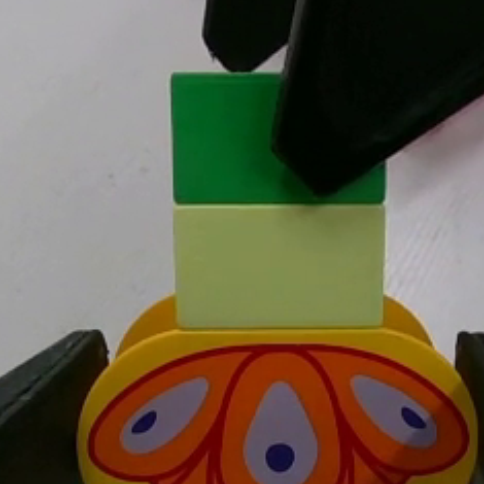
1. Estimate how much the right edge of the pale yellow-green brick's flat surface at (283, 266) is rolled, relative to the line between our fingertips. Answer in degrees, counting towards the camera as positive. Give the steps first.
Normal (right, down, forward): x=-0.04, y=0.17, z=-0.98
Line between the fingertips: x=1.00, y=-0.01, z=-0.09
Result: -3
